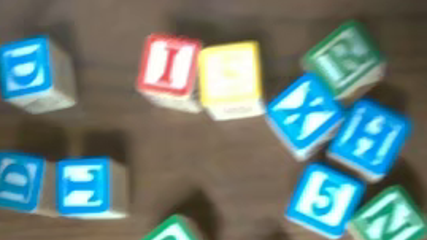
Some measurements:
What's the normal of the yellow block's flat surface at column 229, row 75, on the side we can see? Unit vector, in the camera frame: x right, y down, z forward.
(-0.21, -0.22, -0.95)

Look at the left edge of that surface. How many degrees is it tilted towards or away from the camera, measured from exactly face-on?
11° away.

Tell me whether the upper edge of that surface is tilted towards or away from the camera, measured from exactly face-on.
Away.

